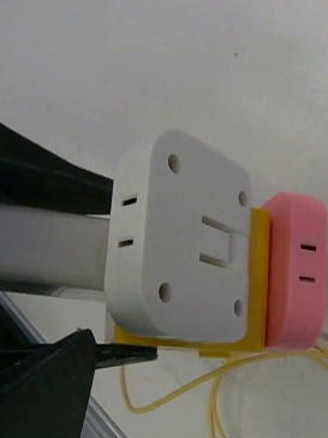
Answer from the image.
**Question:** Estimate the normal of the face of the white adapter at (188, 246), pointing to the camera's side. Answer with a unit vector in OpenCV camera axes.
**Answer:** [0.65, -0.17, -0.74]

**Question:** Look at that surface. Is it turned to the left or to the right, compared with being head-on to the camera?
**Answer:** To the right.

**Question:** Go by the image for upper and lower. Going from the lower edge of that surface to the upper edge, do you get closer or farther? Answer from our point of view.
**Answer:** Farther.

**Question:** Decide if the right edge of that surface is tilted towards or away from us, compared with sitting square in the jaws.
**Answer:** Away from us.

